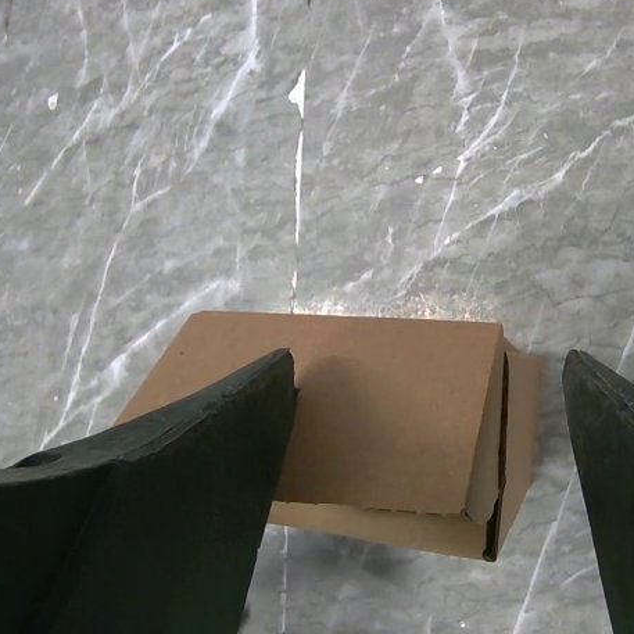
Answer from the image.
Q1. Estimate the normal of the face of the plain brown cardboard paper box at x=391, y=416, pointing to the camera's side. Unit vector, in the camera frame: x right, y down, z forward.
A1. (-0.40, -0.58, -0.71)

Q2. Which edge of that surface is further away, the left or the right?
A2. Left.

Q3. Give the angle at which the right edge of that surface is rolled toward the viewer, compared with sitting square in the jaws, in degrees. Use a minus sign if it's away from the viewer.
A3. 12

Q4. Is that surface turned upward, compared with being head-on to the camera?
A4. Yes.

